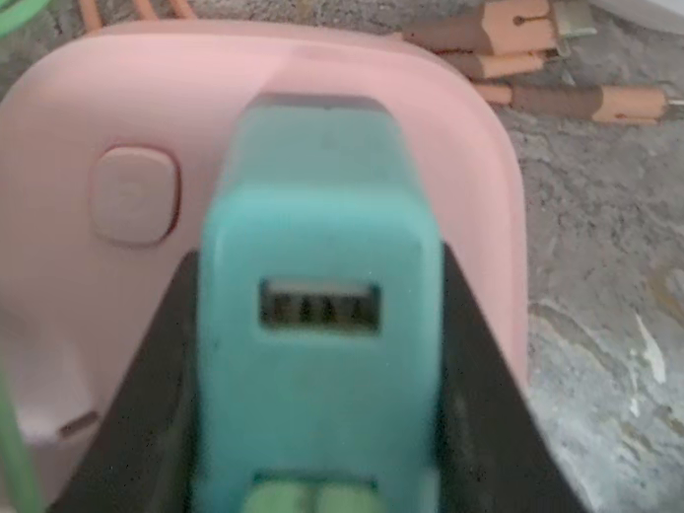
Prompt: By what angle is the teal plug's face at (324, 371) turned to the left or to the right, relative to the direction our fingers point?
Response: left by 3 degrees

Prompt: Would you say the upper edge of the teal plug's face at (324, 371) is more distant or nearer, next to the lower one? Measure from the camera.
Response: nearer

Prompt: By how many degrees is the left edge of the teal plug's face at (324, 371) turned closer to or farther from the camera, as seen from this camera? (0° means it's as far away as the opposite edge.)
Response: 0 degrees

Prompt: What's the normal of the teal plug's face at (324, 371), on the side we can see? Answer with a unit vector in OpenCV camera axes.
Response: x=0.03, y=0.38, z=-0.92

